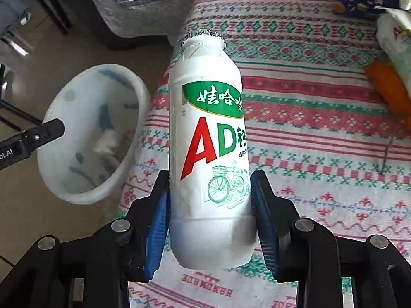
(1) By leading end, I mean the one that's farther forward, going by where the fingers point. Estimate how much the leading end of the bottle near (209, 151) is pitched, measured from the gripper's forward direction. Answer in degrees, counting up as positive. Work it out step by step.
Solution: Ends: upper (202, 33); lower (216, 269)
Axis, lower to upper (right, down, forward): (-0.05, -0.98, 0.19)
Fingers: (0.02, -0.41, 0.91)
Result: 55
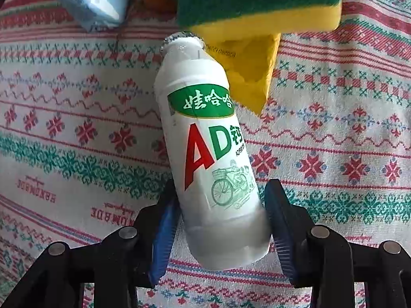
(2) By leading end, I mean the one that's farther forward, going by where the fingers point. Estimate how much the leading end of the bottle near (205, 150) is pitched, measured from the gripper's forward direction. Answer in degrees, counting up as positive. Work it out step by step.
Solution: Ends: upper (177, 33); lower (237, 267)
Axis, lower to upper (right, down, forward): (-0.24, -0.96, 0.17)
Fingers: (0.07, -0.38, 0.92)
Result: 59
